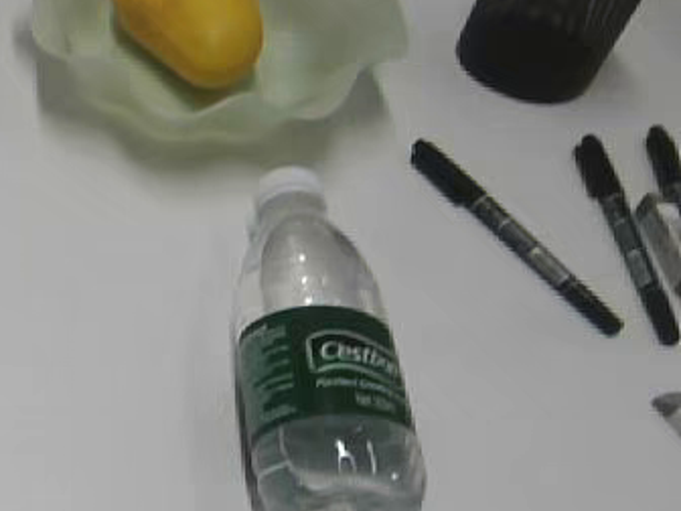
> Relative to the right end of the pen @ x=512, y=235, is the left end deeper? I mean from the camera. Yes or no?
yes
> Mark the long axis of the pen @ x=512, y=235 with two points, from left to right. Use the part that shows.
x=413, y=145 and x=618, y=330
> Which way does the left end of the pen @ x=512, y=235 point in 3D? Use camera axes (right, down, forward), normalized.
(-0.60, -0.66, 0.45)
